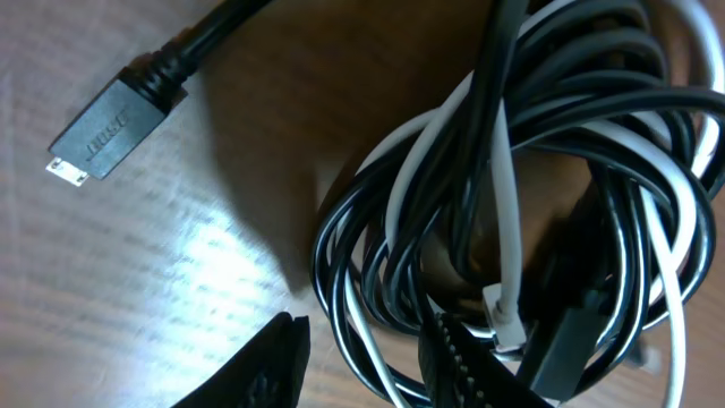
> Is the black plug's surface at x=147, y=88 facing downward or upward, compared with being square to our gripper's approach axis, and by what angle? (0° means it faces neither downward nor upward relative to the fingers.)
2 degrees downward.
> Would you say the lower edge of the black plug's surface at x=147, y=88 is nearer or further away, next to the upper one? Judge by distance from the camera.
Further away.
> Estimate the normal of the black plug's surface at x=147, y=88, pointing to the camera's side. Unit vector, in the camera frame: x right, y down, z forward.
(0.16, 0.46, -0.87)
